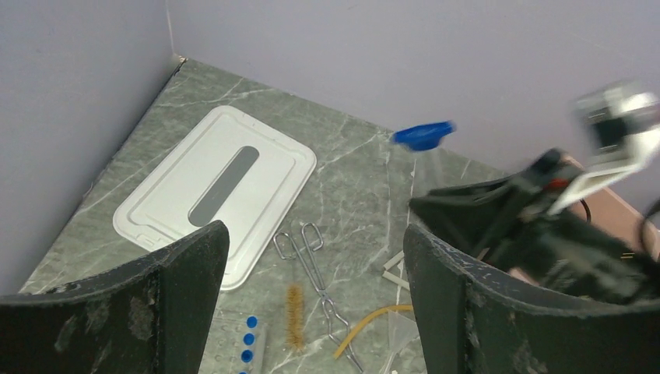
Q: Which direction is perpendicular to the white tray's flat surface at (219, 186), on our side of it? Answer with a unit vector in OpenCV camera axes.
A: (0.24, -0.47, -0.85)
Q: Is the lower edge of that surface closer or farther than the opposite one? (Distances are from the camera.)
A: closer
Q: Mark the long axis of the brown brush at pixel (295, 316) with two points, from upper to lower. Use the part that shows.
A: (295, 283) and (295, 351)
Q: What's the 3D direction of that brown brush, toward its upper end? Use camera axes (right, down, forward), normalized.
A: (-0.04, -0.88, 0.47)
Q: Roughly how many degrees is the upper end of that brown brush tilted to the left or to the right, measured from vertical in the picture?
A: 0 degrees
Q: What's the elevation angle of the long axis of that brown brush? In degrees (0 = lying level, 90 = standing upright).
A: 1 degree
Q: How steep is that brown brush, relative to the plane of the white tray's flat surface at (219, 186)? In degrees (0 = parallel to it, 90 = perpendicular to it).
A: 0 degrees
